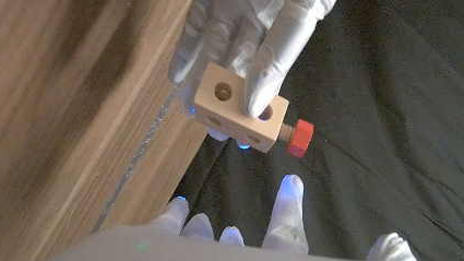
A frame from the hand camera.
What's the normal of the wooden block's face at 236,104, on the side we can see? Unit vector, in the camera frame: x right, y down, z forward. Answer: [0.01, -0.38, -0.93]
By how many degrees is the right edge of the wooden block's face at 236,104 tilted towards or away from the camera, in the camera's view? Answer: 2 degrees away.
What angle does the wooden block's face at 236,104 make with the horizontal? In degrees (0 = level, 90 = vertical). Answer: 90 degrees.
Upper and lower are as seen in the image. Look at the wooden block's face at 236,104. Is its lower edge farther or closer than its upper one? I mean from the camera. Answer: Closer.
